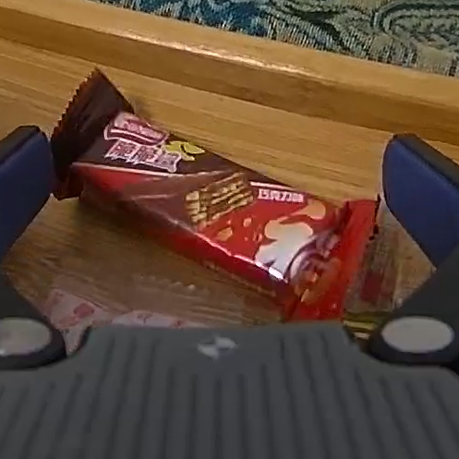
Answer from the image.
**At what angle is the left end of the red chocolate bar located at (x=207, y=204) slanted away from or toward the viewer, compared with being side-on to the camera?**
away by 22°

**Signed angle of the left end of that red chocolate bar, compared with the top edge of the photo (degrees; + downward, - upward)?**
-28

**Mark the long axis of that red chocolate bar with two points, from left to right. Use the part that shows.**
(x=58, y=122) and (x=359, y=279)

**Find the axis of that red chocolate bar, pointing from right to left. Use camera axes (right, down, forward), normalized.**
[-0.84, -0.45, 0.31]

